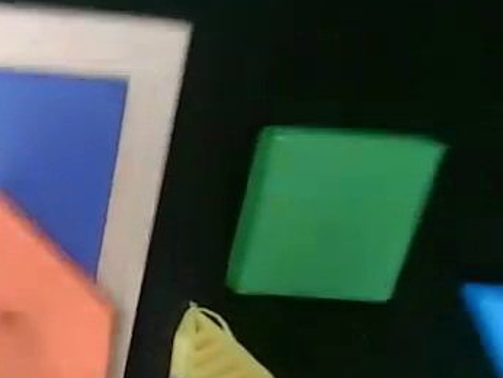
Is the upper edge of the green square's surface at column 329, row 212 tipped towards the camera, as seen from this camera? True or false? true
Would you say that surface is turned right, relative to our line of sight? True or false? true
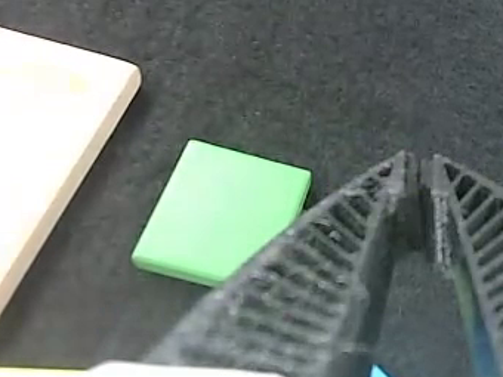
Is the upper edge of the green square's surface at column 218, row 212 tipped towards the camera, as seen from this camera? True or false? false
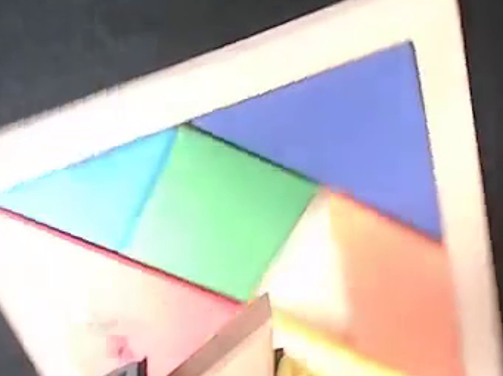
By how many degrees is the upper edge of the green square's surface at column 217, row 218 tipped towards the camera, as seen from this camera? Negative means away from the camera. 29
